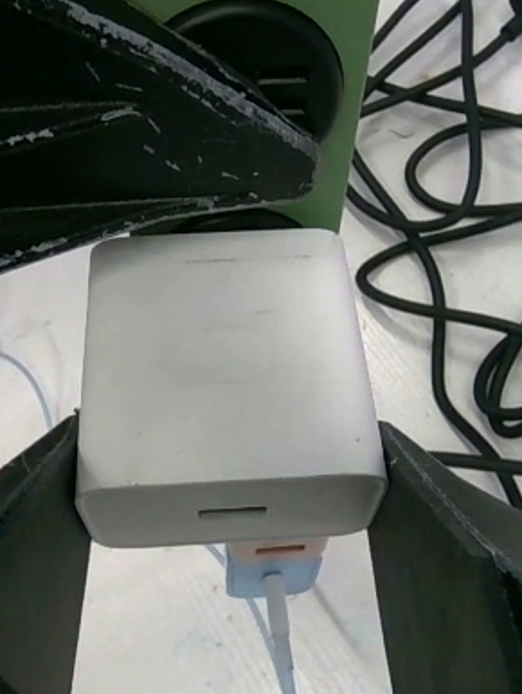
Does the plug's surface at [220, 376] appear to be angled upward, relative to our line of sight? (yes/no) Yes.
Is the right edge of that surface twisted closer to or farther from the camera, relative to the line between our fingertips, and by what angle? Closer by 1 degree.
